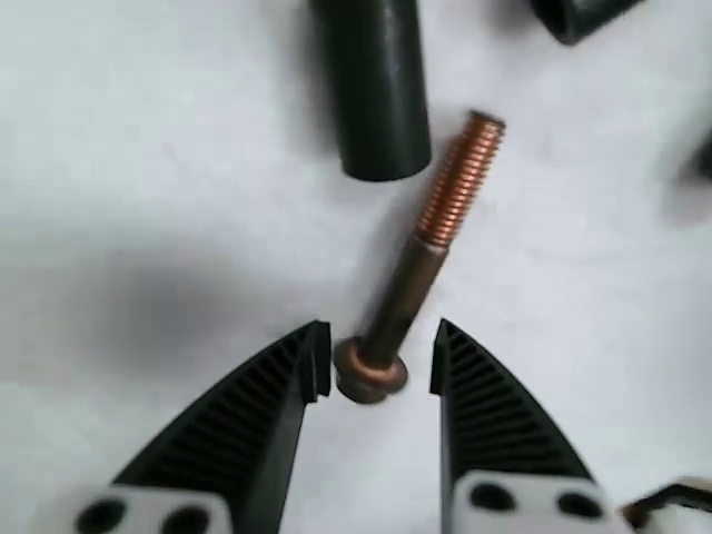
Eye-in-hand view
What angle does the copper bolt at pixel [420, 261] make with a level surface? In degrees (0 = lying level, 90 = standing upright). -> 1 deg
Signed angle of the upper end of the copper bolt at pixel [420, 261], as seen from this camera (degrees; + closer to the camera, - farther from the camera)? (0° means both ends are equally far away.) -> 26
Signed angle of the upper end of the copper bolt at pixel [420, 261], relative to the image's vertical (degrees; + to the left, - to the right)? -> -25
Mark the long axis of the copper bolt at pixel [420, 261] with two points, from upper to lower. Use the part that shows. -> [488, 116] and [356, 401]
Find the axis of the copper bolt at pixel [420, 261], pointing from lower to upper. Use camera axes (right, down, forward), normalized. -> x=0.33, y=-0.83, z=-0.45
